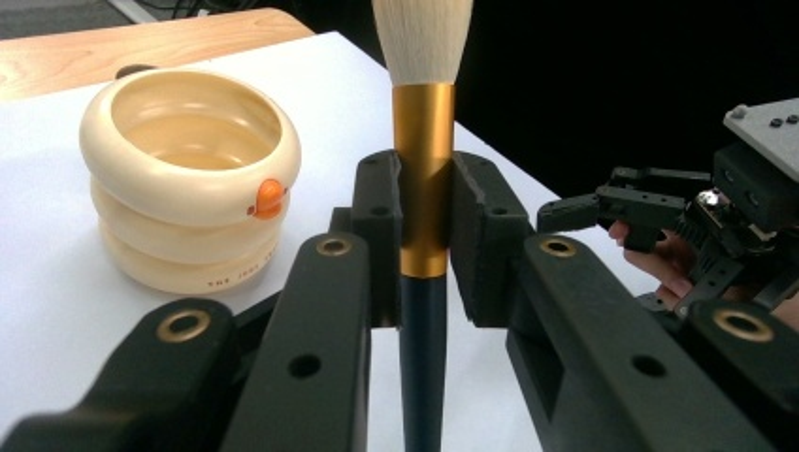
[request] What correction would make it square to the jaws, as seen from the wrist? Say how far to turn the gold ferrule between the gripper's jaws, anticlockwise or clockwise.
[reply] turn it 2 degrees clockwise
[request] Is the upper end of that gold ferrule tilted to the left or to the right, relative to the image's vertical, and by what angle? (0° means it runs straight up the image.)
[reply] 2 degrees left
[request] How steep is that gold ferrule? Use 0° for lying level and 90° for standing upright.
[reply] 46 degrees
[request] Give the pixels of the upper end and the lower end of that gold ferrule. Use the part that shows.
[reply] 422,84 and 427,277
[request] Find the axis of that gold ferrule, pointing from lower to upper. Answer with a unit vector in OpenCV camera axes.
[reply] (-0.04, -0.98, -0.19)
